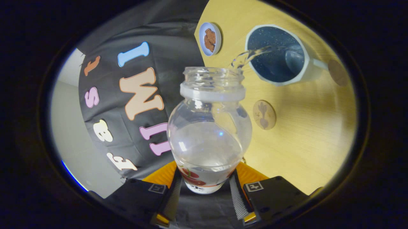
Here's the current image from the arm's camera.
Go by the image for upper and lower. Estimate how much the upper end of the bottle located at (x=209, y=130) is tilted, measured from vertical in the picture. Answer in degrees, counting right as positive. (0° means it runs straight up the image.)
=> 5
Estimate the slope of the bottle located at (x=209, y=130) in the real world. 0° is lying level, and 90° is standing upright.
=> 16°
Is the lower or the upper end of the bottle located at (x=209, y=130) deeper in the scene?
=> the lower end
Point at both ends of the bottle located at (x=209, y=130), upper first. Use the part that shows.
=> (x=214, y=66) and (x=204, y=194)
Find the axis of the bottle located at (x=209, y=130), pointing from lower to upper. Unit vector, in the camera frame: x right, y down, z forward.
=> [0.05, -0.99, -0.15]
